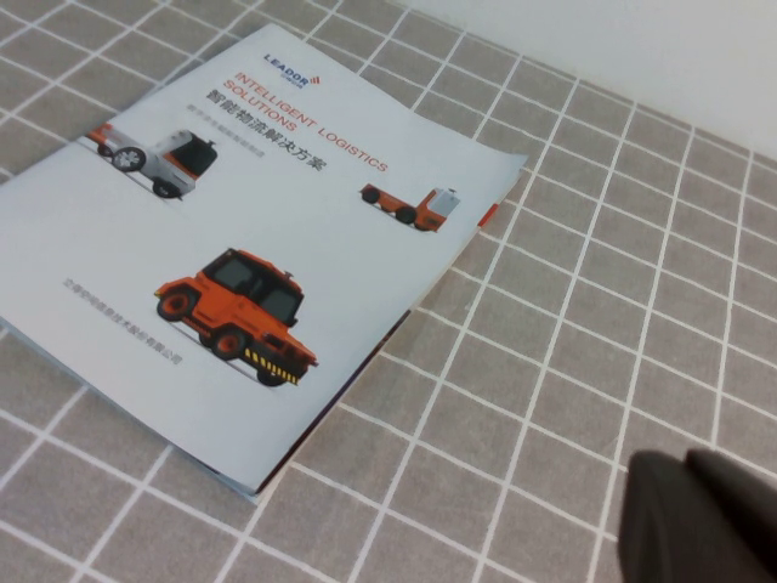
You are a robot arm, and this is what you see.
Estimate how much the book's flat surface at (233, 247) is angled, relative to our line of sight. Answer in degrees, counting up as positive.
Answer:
41
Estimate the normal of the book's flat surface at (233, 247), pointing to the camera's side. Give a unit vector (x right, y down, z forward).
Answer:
(0.23, -0.61, -0.76)
